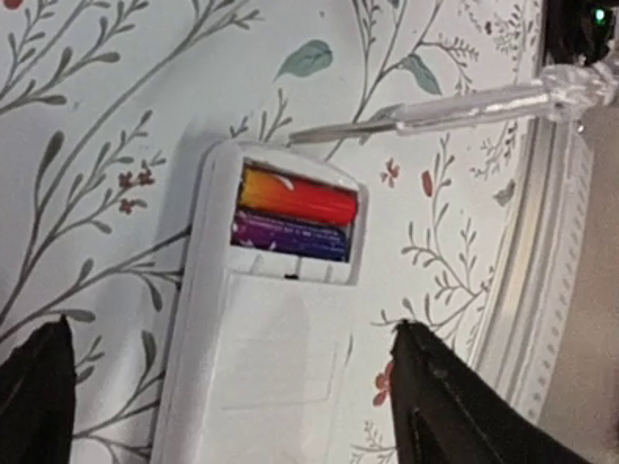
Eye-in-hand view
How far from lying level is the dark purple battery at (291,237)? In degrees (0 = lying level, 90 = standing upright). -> 0 degrees
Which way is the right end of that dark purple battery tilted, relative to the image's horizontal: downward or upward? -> Down
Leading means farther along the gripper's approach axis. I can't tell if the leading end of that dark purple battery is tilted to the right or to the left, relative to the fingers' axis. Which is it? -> Right
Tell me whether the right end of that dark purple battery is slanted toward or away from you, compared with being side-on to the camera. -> Away
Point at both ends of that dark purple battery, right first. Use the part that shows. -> (350,248) and (232,225)
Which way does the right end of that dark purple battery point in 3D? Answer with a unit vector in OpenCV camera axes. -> [0.69, 0.15, 0.70]
